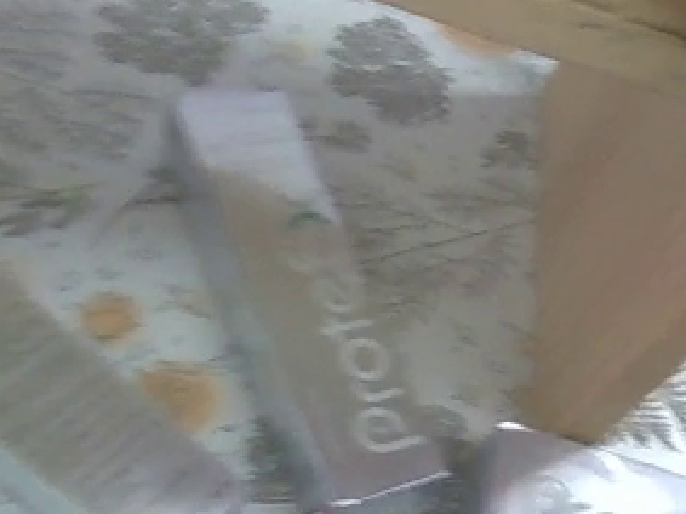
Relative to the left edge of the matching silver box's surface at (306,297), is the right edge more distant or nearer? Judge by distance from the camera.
More distant
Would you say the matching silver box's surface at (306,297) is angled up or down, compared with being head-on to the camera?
Up
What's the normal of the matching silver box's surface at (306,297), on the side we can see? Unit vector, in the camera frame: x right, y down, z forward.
x=0.18, y=-0.53, z=-0.83
